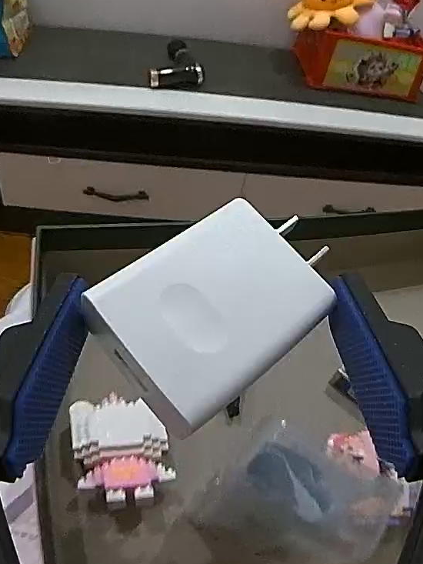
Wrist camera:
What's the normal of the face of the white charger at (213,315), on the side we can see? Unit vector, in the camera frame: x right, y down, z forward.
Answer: [0.18, -0.44, -0.88]
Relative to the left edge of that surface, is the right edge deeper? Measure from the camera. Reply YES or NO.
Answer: YES
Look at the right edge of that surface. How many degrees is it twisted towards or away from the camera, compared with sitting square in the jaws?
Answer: away by 9 degrees
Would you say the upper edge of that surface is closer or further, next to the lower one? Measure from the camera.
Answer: further
